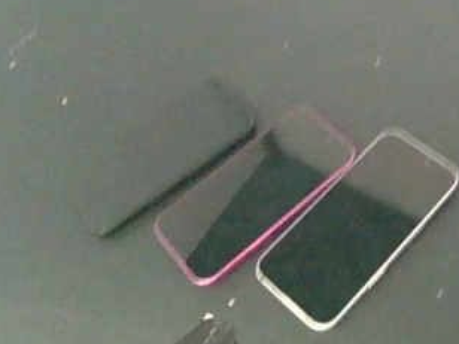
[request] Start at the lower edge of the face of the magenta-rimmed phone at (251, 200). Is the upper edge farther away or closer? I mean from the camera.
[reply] farther away
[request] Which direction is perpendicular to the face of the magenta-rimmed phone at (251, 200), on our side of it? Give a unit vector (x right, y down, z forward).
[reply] x=-0.32, y=-0.51, z=-0.80
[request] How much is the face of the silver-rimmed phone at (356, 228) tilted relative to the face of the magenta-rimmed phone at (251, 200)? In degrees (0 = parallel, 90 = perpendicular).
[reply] 1 degree
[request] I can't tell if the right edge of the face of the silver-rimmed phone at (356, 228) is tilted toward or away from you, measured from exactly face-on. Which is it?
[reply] toward me
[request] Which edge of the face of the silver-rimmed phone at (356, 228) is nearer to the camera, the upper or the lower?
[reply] the lower edge
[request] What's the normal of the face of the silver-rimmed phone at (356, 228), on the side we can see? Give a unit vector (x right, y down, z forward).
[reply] x=-0.31, y=-0.50, z=-0.81
